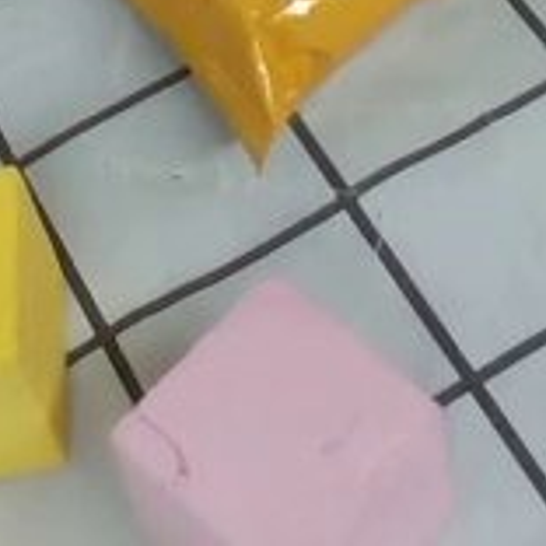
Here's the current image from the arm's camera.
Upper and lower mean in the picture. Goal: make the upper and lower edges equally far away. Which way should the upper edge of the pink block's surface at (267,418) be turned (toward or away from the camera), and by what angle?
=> Turn it 24° toward the camera.
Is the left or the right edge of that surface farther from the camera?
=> Left.
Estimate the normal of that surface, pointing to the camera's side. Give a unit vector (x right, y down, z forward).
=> (-0.13, -0.47, -0.88)
